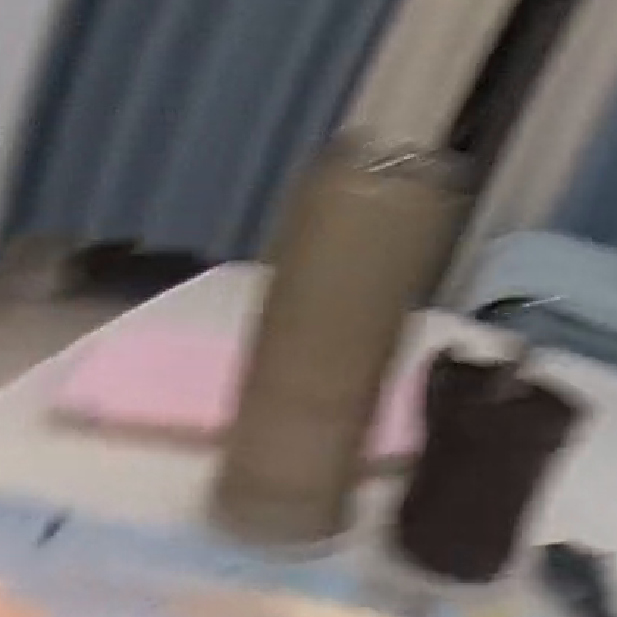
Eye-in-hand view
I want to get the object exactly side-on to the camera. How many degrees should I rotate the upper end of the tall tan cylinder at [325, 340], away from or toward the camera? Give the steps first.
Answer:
Ends: upper [399, 145]; lower [266, 543]
Axis, lower to upper (right, down, forward): (0.26, -0.94, -0.22)
Result: turn it away from the camera by 15 deg
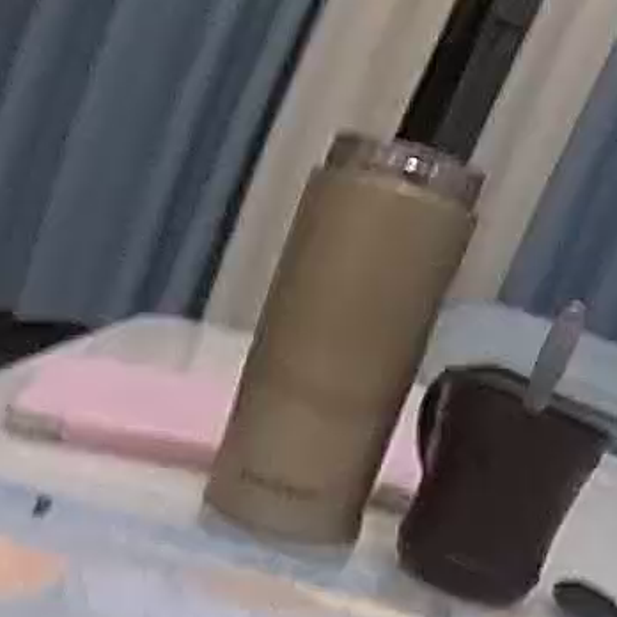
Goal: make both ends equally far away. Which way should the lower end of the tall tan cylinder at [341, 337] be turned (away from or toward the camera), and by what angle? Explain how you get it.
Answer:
Ends: lower [277, 538]; upper [413, 142]
Axis, upper to lower (right, down, forward): (-0.28, 0.95, 0.11)
Result: turn it toward the camera by 8 deg
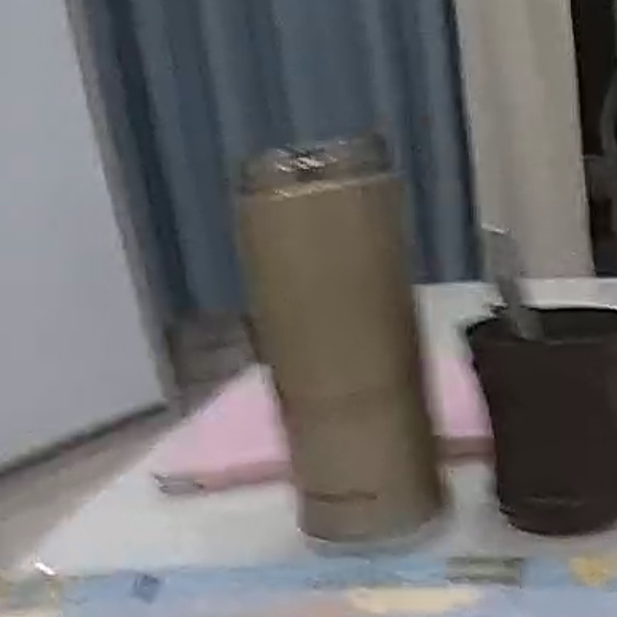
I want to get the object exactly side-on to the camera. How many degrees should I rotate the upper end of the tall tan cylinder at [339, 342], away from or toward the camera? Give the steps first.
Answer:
Ends: upper [307, 144]; lower [371, 545]
Axis, lower to upper (right, down, forward): (-0.17, -0.97, -0.18)
Result: turn it away from the camera by 13 deg
